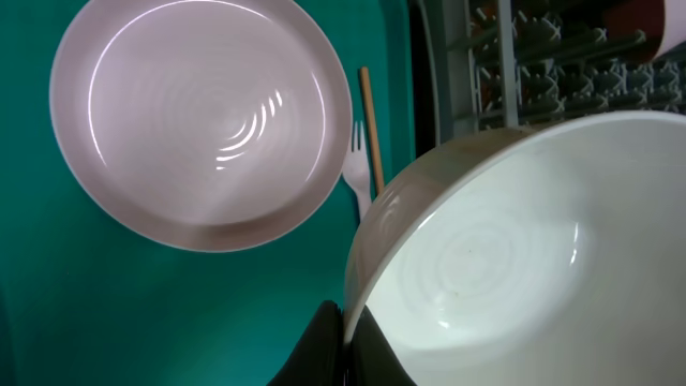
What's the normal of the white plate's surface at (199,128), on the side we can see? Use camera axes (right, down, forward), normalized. [0.38, 0.06, -0.92]
